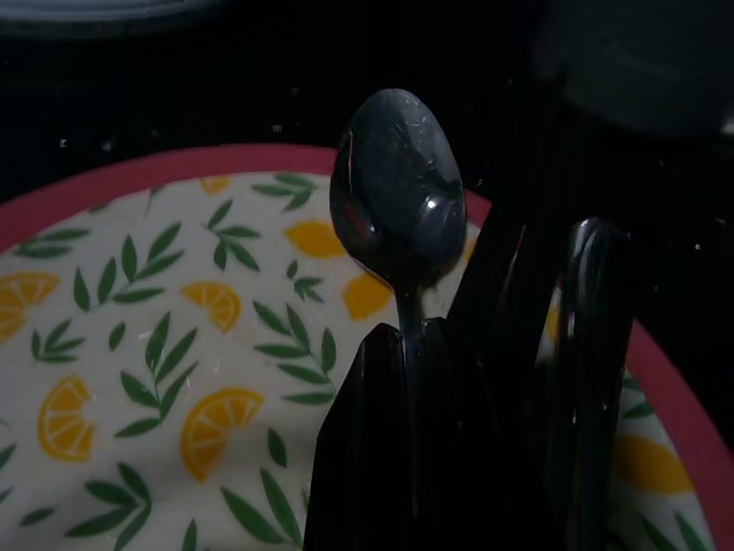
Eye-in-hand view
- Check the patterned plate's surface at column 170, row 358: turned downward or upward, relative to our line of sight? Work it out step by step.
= Normal (right, down, forward): x=0.17, y=-0.54, z=-0.83
Result: Upward.
